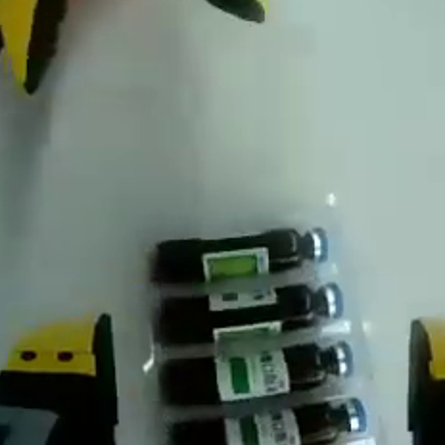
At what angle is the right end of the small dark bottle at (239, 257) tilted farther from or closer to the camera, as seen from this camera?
5 degrees farther from the camera
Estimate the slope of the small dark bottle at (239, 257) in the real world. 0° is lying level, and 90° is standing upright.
0 degrees
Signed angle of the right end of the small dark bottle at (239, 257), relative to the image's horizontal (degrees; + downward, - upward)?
-7
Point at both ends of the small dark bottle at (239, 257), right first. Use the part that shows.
(327, 243) and (151, 266)
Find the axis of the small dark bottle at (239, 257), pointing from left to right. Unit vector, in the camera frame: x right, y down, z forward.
x=0.99, y=-0.12, z=0.05
